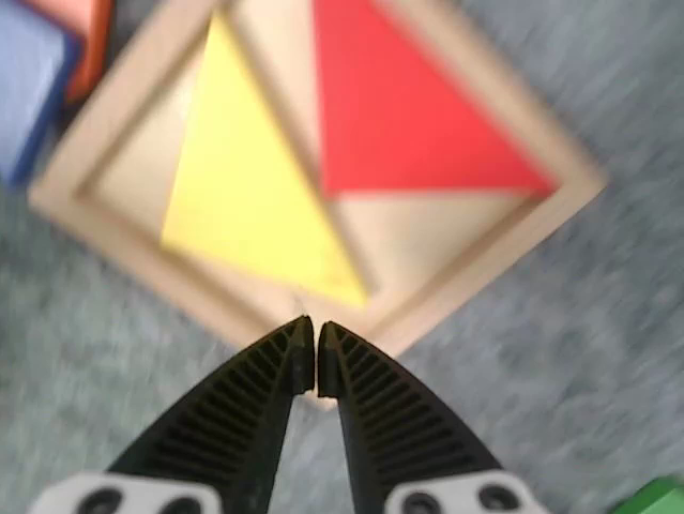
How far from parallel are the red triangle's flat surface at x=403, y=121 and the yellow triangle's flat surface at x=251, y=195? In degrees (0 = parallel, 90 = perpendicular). 1°
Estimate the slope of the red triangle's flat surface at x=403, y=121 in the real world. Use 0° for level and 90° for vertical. 2°
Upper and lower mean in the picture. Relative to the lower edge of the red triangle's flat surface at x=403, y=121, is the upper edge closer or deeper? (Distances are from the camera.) Closer
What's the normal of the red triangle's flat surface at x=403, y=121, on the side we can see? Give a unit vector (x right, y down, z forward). [-0.05, 0.42, -0.91]
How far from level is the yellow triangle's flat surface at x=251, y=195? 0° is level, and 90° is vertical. 2°
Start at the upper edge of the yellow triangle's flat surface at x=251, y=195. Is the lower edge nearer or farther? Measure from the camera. Farther
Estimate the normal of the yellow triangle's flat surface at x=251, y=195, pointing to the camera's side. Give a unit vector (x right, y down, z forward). [-0.05, 0.44, -0.90]
